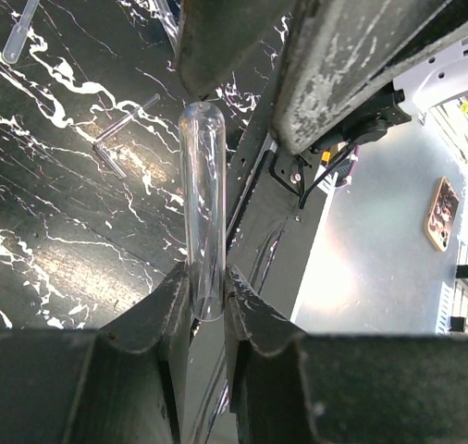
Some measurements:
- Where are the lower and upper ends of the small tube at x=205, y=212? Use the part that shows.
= x=207, y=320 and x=202, y=102
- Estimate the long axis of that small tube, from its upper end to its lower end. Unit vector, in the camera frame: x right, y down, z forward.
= x=-0.02, y=0.84, z=0.55
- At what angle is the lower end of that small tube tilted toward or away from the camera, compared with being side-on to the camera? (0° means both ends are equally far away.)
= 35 deg away from the camera
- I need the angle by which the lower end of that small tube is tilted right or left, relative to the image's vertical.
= 1 deg right
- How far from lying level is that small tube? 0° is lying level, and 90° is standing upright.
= 35 deg
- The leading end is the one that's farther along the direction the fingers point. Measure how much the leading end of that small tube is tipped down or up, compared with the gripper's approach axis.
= 74 deg up
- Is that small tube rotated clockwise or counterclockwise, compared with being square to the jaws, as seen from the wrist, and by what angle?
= 1 deg counterclockwise
